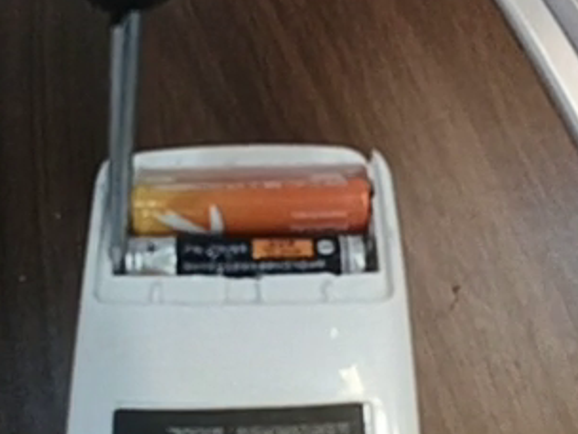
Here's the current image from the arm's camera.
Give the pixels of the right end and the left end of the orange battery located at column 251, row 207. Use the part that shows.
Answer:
column 370, row 204 and column 131, row 208
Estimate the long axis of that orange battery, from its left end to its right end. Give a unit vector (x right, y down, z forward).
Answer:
x=1.00, y=-0.02, z=0.05
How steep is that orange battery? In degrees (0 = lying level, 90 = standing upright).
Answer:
5°.
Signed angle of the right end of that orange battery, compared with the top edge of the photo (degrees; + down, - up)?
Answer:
-1
